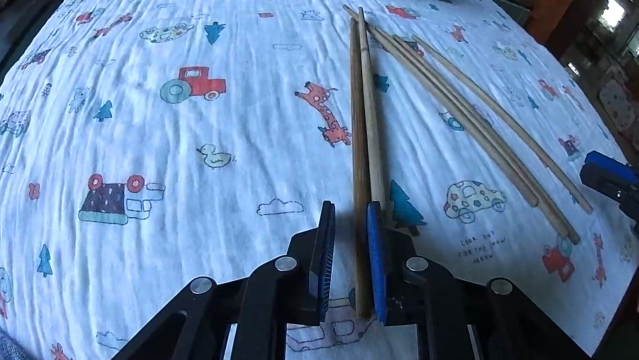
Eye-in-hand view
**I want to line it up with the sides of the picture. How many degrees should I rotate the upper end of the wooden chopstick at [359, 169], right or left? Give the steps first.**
Ends: upper [353, 18]; lower [364, 318]
Result: turn it 2 deg right

